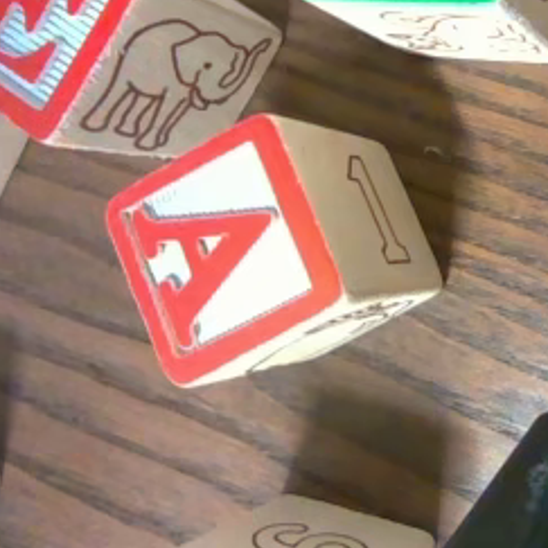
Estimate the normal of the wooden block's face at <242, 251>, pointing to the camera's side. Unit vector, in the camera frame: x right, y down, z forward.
(-0.61, 0.02, -0.79)
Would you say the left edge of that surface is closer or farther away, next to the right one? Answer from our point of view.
farther away
